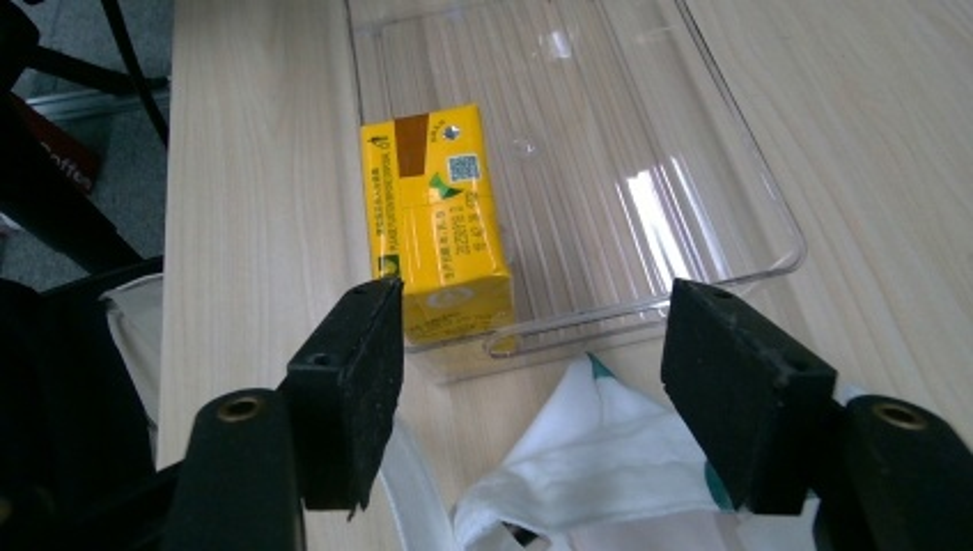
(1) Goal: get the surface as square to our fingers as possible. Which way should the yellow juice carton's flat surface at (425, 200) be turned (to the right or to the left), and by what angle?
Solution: Turn it 8 deg to the right.
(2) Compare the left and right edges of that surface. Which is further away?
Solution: The left edge.
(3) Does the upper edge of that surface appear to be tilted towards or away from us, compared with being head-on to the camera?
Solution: Away from us.
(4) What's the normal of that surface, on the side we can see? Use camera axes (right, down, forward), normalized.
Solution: x=-0.09, y=-0.38, z=-0.92
